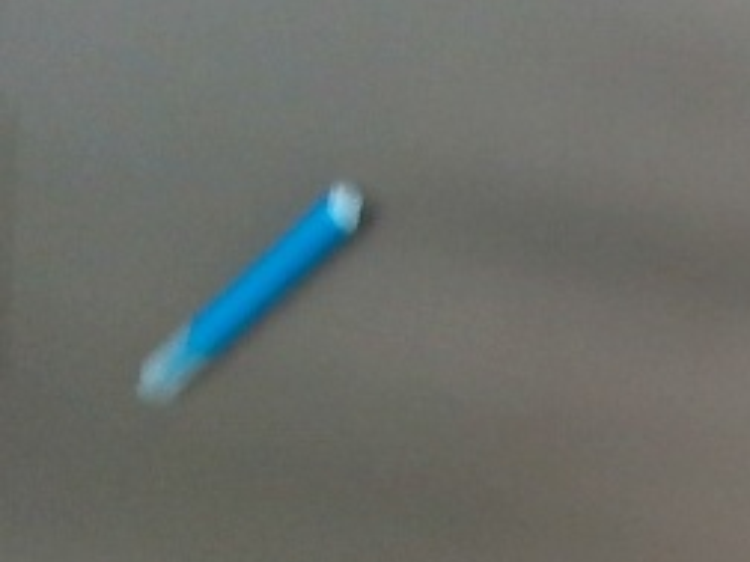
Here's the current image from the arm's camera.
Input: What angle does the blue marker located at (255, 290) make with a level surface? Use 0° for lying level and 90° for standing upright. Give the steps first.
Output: Ends: left (138, 394); right (362, 194)
Axis, right to left (right, down, forward): (-0.61, 0.58, 0.54)
Up: (-0.45, 0.24, -0.86)
Result: 3°
